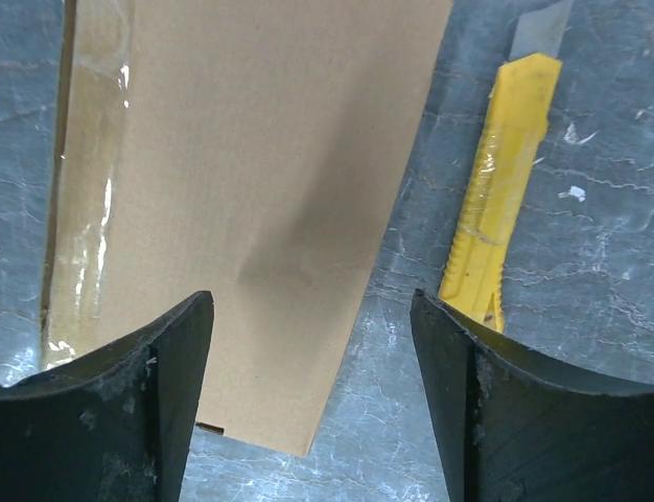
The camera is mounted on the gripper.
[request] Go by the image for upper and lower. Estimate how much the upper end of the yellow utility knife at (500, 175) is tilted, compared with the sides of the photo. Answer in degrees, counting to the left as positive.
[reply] -16
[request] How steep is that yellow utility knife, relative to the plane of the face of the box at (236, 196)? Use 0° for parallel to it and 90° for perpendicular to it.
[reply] 1°
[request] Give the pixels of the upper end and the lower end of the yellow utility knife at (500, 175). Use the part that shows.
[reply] (549, 0) and (460, 320)
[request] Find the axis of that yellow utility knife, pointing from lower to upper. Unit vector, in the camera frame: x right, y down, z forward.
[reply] [0.16, -0.95, -0.27]
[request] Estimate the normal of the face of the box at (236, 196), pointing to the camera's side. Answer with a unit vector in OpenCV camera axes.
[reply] [-0.06, 0.29, -0.96]
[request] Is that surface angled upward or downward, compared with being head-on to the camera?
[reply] down
